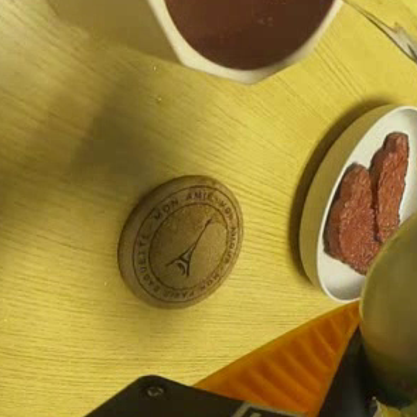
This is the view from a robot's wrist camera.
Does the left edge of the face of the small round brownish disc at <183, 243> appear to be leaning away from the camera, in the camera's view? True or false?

False

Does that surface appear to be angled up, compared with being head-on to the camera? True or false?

False

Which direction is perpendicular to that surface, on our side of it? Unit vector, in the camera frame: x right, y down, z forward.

x=0.67, y=0.31, z=-0.67

